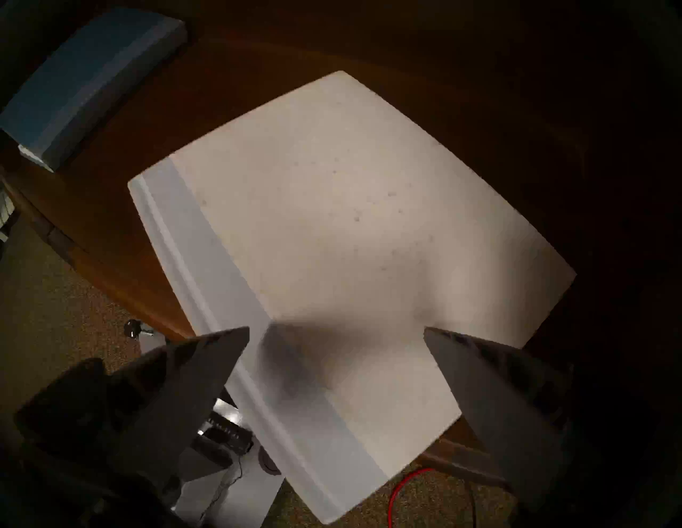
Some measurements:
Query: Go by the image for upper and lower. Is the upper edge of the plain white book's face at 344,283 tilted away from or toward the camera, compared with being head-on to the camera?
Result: Away from the camera.
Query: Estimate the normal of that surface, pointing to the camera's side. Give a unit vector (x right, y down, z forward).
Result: x=0.00, y=-0.36, z=-0.93
